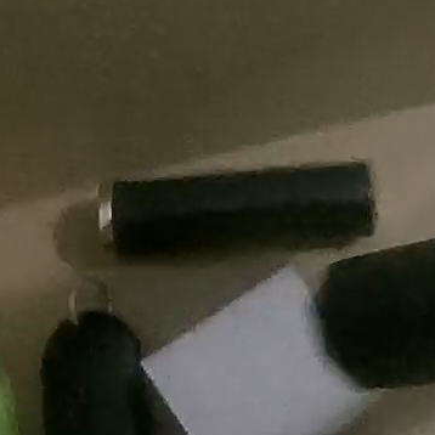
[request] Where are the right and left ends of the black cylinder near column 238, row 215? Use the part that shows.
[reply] column 376, row 200 and column 99, row 231
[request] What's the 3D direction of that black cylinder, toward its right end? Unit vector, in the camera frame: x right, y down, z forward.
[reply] x=0.99, y=-0.11, z=-0.03
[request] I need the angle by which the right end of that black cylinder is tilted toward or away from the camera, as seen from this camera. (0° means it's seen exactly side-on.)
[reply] Toward by 1 degree
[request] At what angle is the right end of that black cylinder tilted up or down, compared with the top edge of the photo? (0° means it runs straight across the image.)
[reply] Up by 6 degrees
